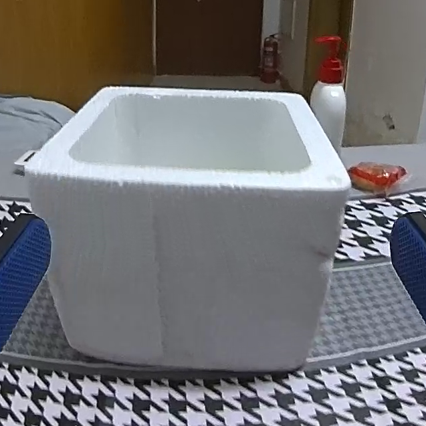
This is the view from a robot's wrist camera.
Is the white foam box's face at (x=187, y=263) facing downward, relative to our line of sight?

Yes

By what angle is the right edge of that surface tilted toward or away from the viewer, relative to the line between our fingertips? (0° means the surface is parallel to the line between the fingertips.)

1° toward

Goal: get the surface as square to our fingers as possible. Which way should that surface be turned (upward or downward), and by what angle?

Turn it 1° up

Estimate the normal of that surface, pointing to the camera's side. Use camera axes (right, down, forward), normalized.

[-0.02, 0.54, -0.84]

